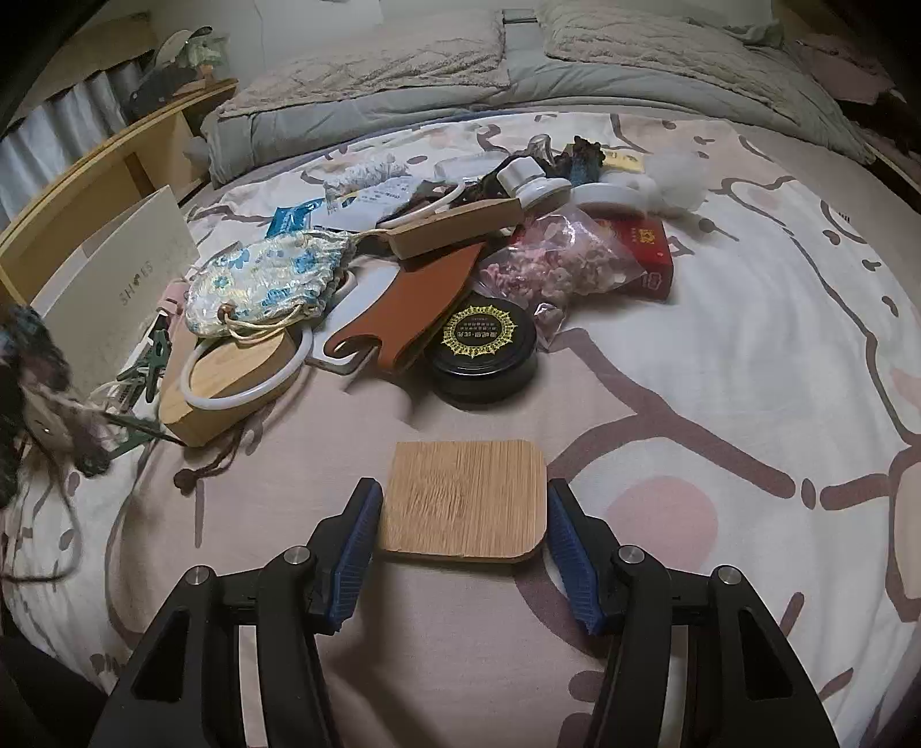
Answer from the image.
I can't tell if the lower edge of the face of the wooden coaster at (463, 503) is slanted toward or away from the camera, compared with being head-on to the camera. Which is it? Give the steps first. Normal (right, down, forward): (-0.16, -0.62, -0.77)
Result: toward
